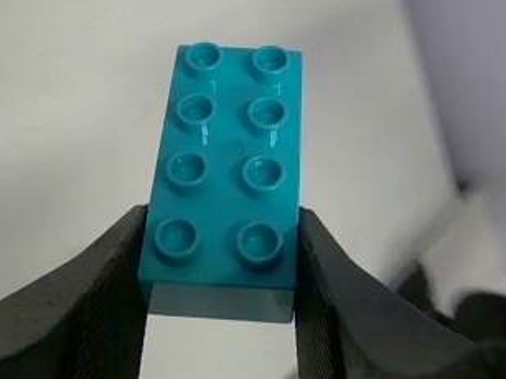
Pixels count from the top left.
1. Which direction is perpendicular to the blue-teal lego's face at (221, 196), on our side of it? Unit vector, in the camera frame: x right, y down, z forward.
x=0.01, y=-0.56, z=-0.83
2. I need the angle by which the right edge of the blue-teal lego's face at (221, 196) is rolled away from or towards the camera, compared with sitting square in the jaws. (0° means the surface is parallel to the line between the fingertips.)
0°
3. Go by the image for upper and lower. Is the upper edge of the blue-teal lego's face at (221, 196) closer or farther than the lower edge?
Farther
